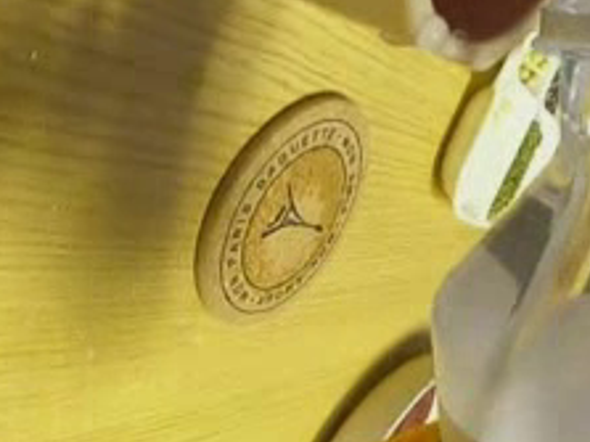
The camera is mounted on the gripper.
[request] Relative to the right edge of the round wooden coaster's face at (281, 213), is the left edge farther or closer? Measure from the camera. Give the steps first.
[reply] Normal (right, down, forward): x=0.79, y=0.36, z=-0.50
Result: Closer
